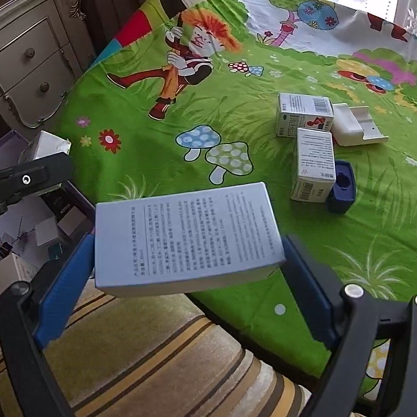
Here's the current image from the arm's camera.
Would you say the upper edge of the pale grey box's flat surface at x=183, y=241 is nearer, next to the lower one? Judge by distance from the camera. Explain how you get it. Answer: Normal (right, down, forward): (0.03, -0.43, -0.90)
Result: No
